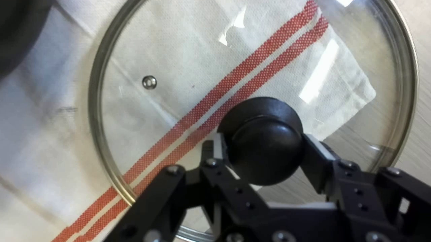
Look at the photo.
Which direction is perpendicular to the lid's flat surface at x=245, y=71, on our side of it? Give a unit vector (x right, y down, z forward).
(0.02, 0.33, -0.94)
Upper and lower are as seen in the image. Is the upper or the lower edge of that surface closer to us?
The upper edge
